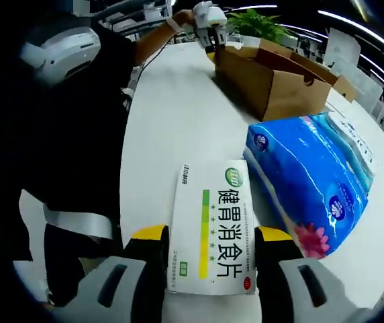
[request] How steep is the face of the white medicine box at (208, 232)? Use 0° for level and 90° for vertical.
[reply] 4 degrees
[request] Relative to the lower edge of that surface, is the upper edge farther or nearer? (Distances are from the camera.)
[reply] farther
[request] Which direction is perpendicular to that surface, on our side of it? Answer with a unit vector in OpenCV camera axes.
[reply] (-0.16, -0.65, -0.75)
